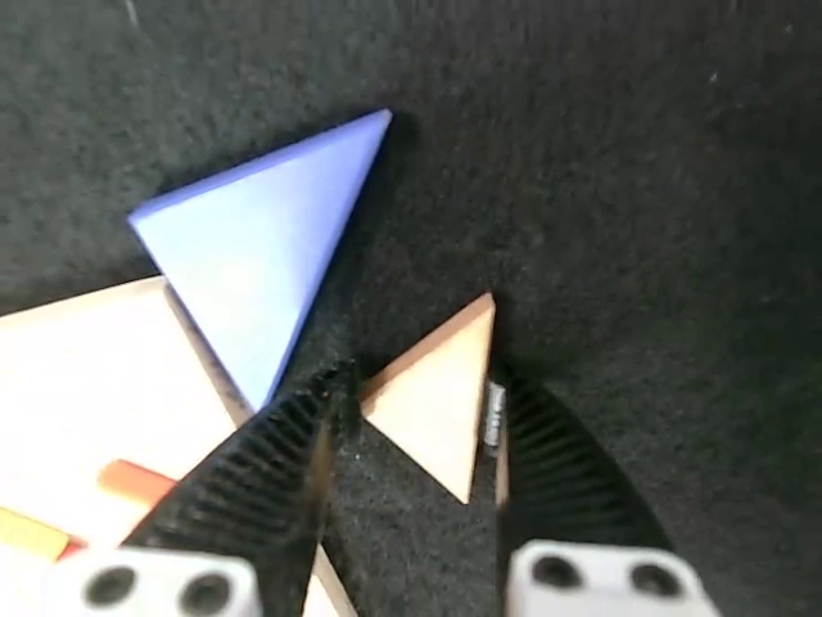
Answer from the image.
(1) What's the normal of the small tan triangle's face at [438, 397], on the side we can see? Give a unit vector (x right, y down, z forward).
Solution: [-0.07, 0.44, -0.90]
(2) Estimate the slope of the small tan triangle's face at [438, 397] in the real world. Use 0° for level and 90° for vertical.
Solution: 4°
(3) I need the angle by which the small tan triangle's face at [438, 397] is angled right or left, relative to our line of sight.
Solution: 2° left
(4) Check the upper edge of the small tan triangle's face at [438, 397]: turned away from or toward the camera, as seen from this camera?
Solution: toward the camera
